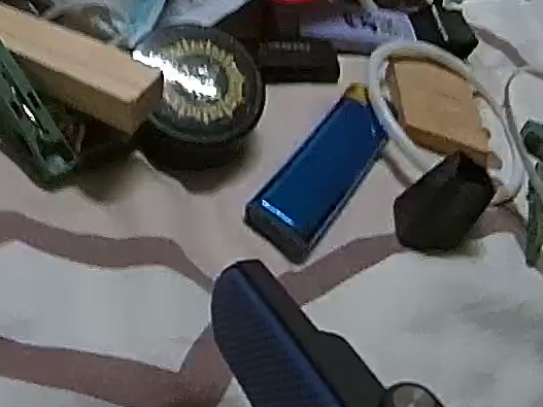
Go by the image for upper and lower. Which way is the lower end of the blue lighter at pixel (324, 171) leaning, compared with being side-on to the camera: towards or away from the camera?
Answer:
towards the camera
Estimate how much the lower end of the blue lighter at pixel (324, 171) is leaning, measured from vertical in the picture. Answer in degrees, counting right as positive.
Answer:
-36
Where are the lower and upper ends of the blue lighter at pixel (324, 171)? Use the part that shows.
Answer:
(268, 243) and (375, 97)
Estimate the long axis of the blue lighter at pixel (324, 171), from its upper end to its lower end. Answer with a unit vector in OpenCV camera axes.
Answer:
[-0.49, 0.55, -0.67]
